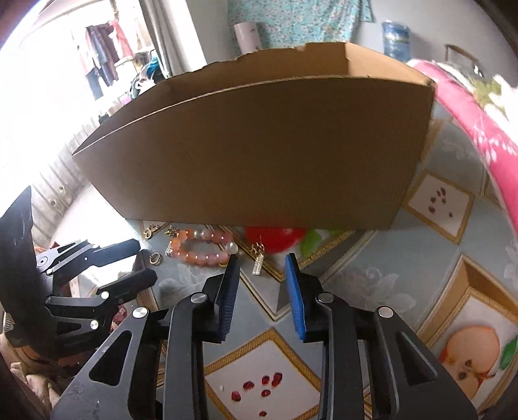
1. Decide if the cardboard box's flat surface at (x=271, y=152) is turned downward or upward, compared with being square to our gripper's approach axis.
Down
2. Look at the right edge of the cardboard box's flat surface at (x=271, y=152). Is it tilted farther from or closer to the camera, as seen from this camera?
Closer
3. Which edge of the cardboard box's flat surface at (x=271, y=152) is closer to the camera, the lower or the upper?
Upper
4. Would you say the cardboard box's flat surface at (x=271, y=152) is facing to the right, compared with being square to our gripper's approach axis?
No
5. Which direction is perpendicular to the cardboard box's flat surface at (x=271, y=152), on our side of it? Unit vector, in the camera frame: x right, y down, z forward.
[-0.19, 0.80, -0.57]
